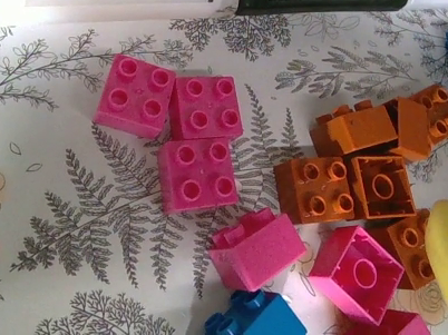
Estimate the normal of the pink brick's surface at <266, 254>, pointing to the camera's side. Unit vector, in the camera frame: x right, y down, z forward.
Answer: [0.33, -0.21, -0.92]
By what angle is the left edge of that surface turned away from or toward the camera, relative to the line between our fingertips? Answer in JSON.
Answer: {"direction": "toward", "degrees": 18}
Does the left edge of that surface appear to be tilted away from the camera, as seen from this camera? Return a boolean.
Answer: False
